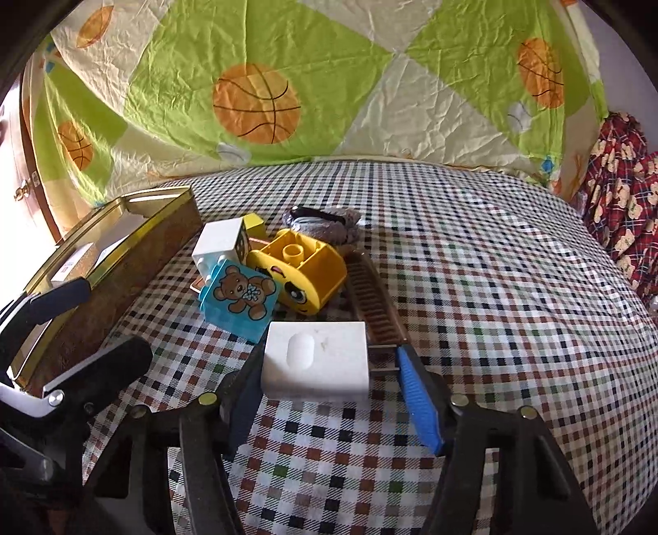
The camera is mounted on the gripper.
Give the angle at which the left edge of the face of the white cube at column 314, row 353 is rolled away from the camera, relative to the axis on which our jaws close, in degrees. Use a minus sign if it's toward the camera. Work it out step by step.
Normal (right, down, forward): x=-0.05, y=-0.71, z=-0.70
Line between the fingertips: x=1.00, y=0.00, z=-0.01
Result: 3
